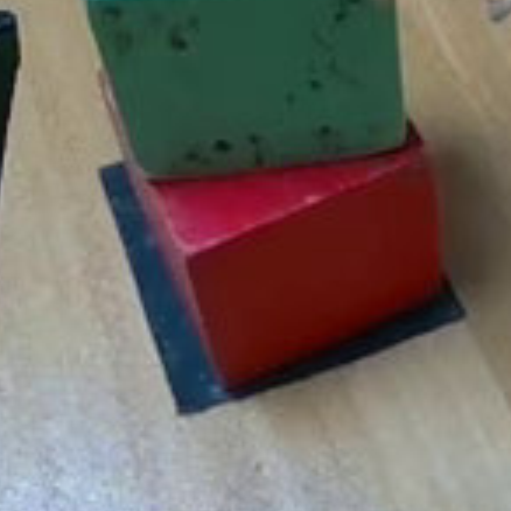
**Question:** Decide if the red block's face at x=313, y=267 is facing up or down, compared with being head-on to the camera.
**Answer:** Down

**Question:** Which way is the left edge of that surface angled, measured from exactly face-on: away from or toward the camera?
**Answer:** Toward

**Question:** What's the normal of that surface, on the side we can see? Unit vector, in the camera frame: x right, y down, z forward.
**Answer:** (0.38, 0.72, -0.58)

